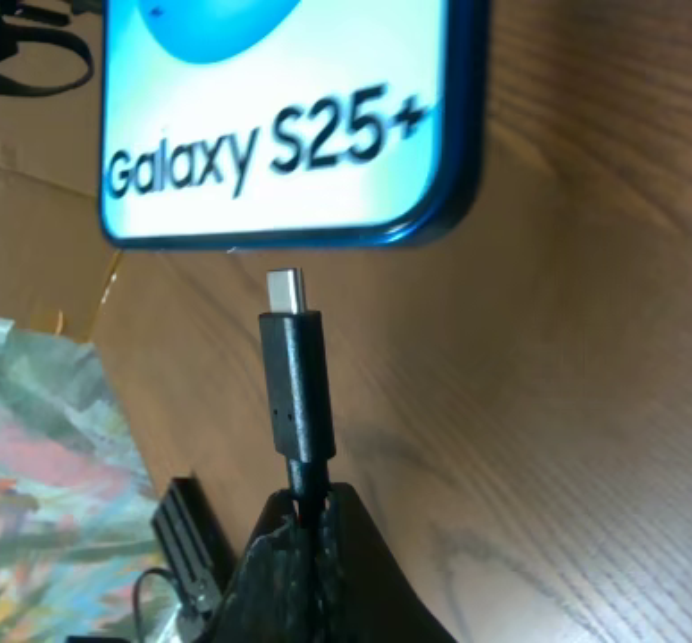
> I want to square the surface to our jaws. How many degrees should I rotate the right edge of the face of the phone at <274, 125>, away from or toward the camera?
Turn it away from the camera by 42°.
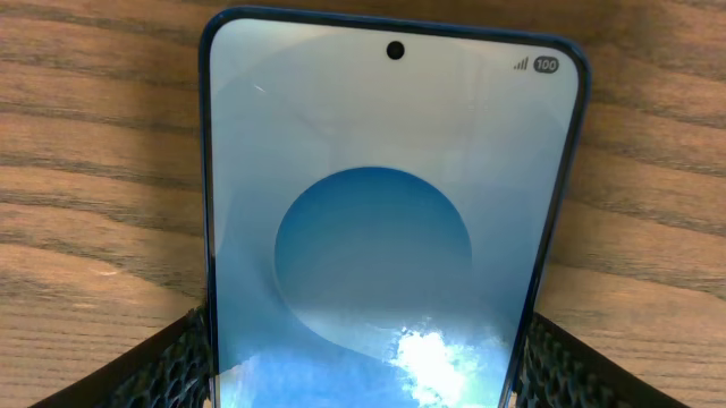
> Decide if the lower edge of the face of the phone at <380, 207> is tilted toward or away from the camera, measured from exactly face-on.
Away from the camera.
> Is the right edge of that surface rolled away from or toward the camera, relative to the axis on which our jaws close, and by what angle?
Toward the camera by 1°.
